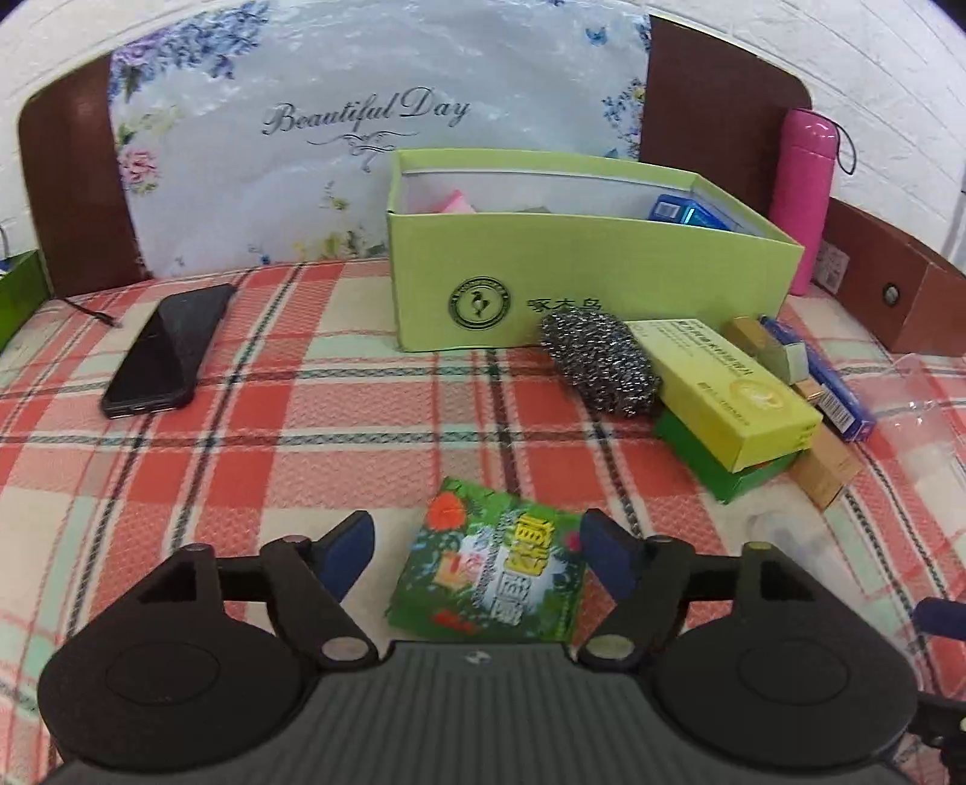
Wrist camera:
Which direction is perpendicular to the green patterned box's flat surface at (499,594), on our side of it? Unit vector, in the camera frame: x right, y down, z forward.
[-0.11, -0.40, -0.91]
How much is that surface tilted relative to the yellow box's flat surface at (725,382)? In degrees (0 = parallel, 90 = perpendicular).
35°.
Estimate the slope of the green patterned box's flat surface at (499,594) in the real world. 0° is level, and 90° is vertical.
25°.
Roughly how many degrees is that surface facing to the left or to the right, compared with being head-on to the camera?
Left by 4°.
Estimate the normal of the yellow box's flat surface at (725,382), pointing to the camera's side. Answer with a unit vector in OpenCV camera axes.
[0.01, -0.84, -0.54]
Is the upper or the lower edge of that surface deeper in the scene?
Upper.
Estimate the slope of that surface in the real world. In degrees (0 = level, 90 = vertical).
11°.
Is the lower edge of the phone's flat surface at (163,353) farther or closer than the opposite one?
Closer.
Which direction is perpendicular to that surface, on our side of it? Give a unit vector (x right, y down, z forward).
[0.06, -0.75, -0.66]
